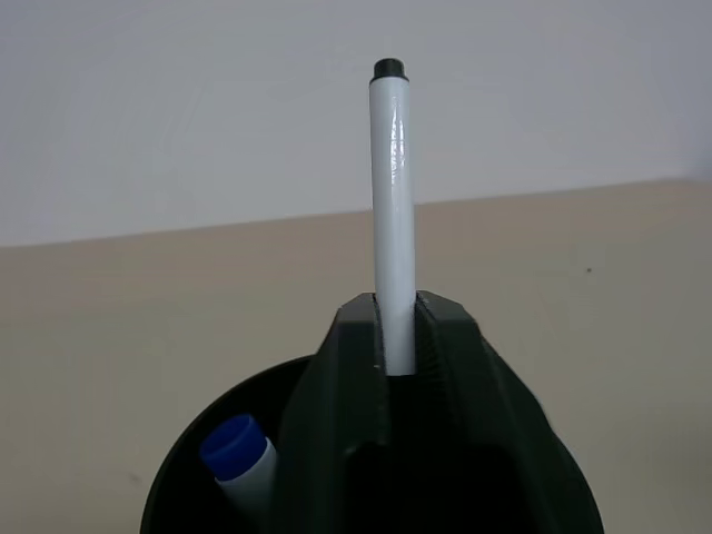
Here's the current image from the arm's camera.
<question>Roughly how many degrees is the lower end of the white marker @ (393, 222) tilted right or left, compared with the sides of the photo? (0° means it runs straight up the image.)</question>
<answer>right by 2°</answer>
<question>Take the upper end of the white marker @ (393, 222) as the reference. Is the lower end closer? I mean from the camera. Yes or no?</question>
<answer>yes</answer>
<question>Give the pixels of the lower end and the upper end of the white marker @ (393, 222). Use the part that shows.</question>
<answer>(399, 375) and (387, 59)</answer>
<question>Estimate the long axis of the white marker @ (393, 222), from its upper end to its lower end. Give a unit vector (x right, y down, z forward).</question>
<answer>x=0.03, y=0.99, z=-0.13</answer>
